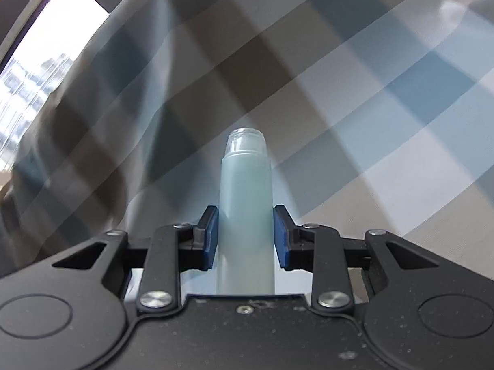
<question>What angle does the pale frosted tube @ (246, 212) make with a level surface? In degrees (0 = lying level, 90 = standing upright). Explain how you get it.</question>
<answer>Ends: lower (248, 295); upper (245, 128)
Axis, upper to lower (right, down, forward): [0.02, 0.91, -0.42]
Up: [-0.63, -0.45, -0.63]
Result: 9°</answer>
